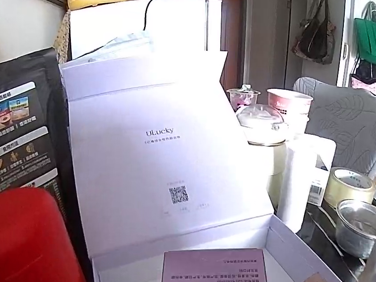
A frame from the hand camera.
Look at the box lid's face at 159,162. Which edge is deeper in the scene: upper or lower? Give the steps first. Normal (right, down, forward): (0.17, -0.57, -0.81)
Result: upper
